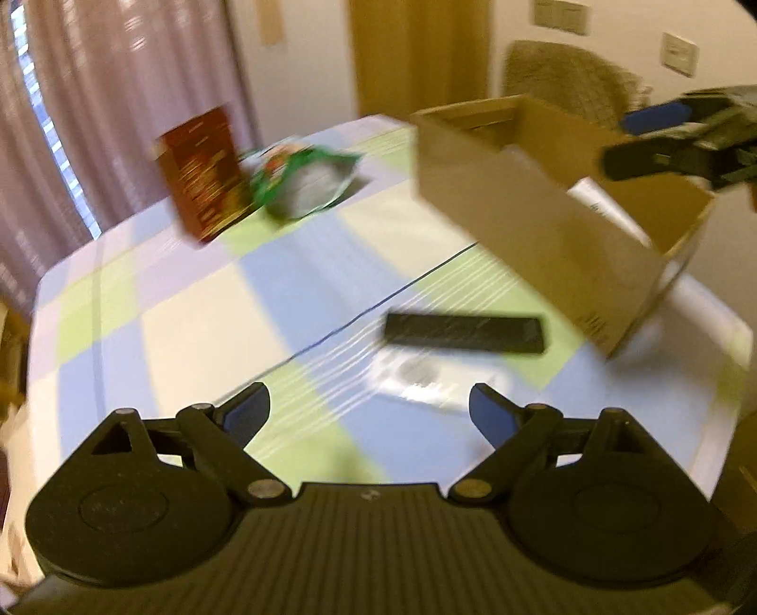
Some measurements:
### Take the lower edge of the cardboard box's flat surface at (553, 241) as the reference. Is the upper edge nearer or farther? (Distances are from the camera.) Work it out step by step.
Normal (right, down, forward): (-0.86, 0.44, -0.26)
Result: nearer

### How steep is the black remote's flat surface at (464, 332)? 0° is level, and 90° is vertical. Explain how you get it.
Normal (right, down, forward): (-0.12, -0.63, -0.77)
Up: (-0.06, -0.65, -0.76)
Result: 3°

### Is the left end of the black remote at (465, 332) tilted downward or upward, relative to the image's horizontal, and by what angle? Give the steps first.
Ends: left (383, 326); right (545, 337)
Result: 4° up

